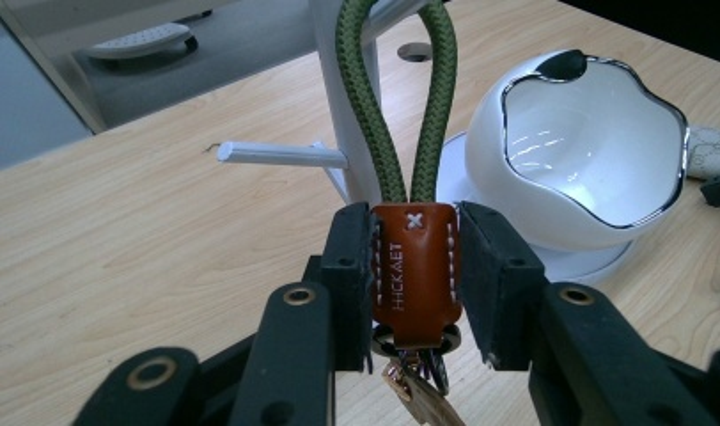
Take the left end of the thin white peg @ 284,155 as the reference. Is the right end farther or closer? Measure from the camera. farther
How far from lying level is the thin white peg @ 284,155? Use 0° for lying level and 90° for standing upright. 35°
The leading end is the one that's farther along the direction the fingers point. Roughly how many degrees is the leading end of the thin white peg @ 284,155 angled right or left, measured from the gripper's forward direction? right by 43°
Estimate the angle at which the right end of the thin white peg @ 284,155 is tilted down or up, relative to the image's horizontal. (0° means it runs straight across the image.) down by 3°
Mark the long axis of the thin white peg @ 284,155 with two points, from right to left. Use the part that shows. 347,158 and 217,151
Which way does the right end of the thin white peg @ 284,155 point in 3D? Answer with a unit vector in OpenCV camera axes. x=0.70, y=-0.06, z=0.71
